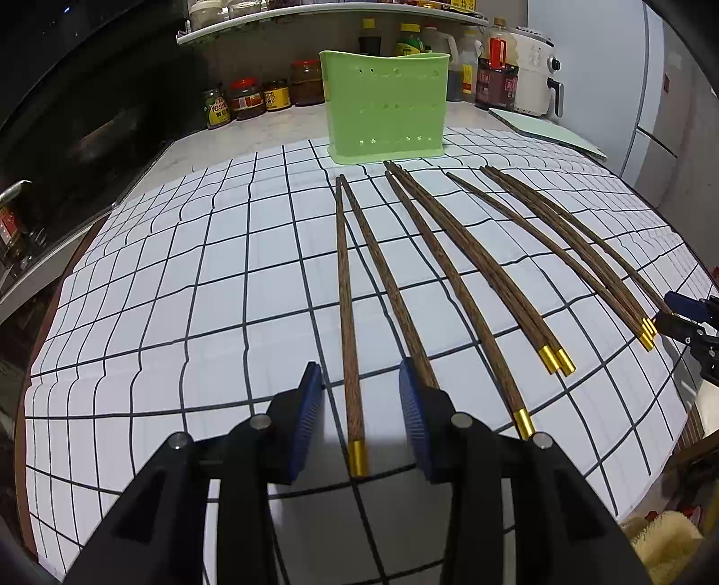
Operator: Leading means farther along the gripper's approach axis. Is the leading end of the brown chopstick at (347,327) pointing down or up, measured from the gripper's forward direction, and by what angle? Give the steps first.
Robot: Ends: upper (337,177); lower (359,477)
Axis, lower to upper (right, down, forward): x=-0.09, y=-0.74, z=0.66
Fingers: x=-0.01, y=-0.23, z=0.97
Result: 35° up
